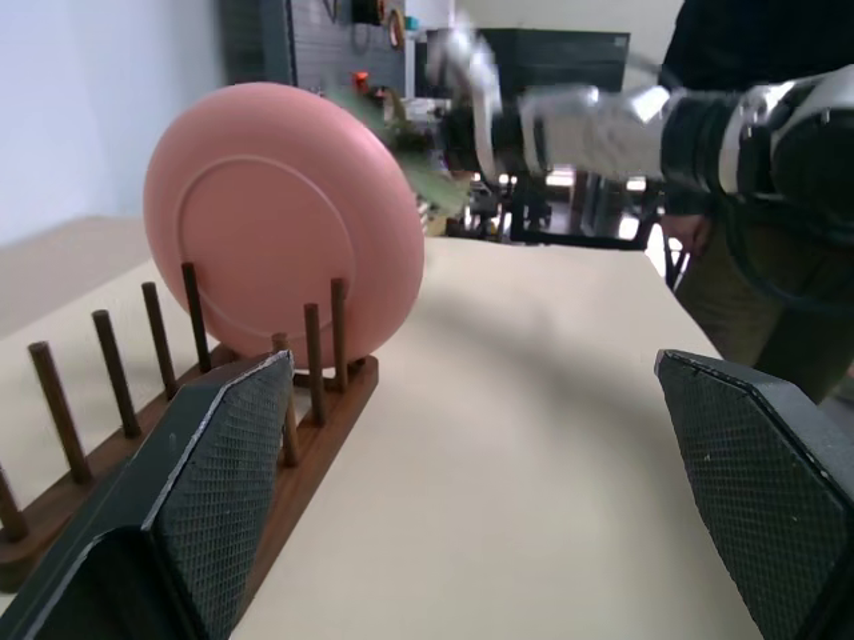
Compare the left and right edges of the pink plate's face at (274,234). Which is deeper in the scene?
Left
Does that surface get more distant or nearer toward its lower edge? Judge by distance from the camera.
More distant
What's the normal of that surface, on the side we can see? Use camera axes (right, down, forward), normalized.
x=-0.21, y=0.44, z=-0.87
